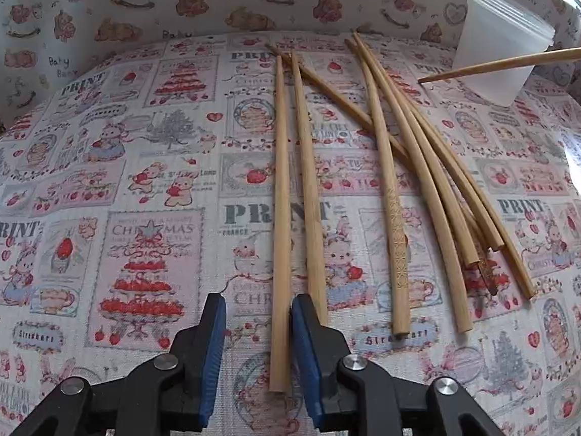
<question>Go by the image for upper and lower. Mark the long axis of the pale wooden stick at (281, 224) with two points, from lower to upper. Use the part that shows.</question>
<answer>(278, 392) and (279, 57)</answer>
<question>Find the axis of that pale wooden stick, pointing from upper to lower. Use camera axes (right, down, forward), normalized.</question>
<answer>x=0.01, y=0.84, z=-0.55</answer>
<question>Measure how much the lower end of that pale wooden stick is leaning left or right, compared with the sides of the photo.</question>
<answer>0 degrees.</answer>
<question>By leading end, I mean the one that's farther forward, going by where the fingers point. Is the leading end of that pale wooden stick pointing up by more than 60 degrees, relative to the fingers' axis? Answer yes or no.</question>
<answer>No.</answer>
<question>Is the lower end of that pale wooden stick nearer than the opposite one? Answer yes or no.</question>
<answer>Yes.</answer>
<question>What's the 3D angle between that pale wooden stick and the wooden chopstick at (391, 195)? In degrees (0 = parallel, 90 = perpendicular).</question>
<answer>5 degrees.</answer>
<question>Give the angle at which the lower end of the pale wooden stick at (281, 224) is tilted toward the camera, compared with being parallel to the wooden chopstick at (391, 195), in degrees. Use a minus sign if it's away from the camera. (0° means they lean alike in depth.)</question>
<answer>2</answer>
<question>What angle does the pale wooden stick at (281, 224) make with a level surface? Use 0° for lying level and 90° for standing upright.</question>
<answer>1 degree.</answer>
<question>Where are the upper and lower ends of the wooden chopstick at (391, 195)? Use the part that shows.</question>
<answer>(363, 58) and (400, 335)</answer>
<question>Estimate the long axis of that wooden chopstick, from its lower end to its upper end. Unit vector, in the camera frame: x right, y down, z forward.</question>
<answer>x=0.07, y=-0.85, z=0.52</answer>
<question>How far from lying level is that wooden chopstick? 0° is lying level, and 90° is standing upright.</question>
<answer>2 degrees.</answer>
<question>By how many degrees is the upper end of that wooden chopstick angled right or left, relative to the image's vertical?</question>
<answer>Left by 8 degrees.</answer>
